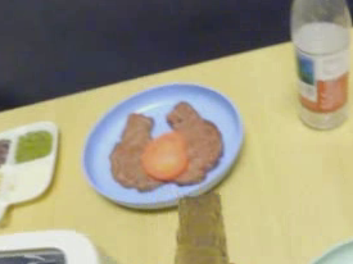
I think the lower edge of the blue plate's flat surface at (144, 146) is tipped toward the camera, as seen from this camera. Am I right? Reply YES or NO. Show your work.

Normal (right, down, forward): [-0.27, -0.63, -0.72]
Result: YES

